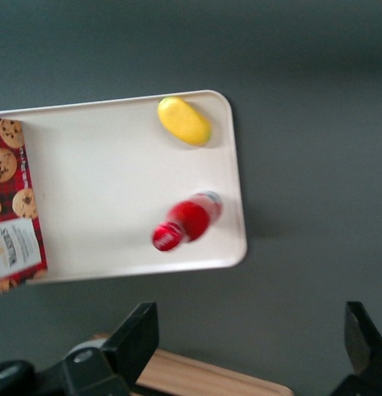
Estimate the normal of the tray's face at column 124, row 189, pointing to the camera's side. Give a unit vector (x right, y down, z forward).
x=-0.23, y=0.12, z=-0.96

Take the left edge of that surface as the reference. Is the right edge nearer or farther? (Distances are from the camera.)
nearer

